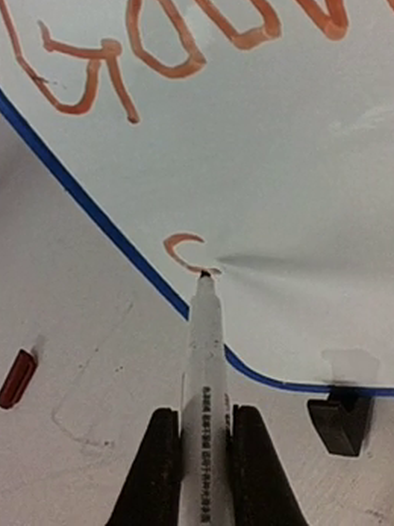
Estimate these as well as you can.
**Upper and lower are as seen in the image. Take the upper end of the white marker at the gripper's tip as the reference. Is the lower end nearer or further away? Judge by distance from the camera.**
nearer

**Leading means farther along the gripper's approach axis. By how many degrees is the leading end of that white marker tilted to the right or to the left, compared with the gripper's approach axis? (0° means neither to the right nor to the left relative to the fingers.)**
0 degrees

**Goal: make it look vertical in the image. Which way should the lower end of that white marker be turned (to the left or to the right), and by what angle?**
0 degrees

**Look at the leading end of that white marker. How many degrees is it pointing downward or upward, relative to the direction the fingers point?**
down by 7 degrees

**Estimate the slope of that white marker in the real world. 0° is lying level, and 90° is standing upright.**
26 degrees

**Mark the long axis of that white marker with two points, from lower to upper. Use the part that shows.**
(x=205, y=525) and (x=207, y=273)

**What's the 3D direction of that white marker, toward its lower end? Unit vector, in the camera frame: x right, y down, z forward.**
[-0.02, 0.51, -0.86]

